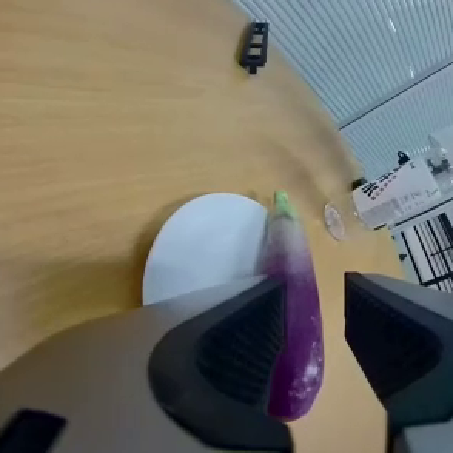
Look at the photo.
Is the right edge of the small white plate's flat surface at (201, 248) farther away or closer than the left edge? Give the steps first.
Normal (right, down, forward): (0.66, -0.29, -0.69)
Result: farther away
